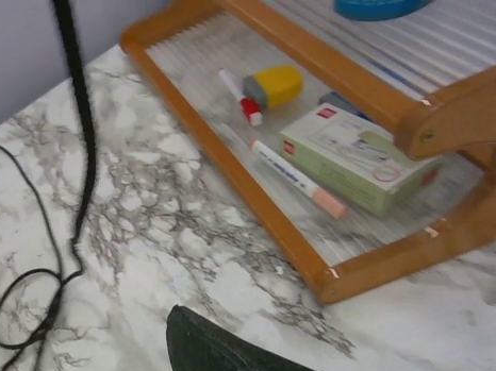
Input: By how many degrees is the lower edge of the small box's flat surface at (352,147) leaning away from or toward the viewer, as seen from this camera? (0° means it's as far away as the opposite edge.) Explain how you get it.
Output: Normal (right, down, forward): x=-0.06, y=-0.69, z=-0.72
Result: toward the viewer by 48 degrees
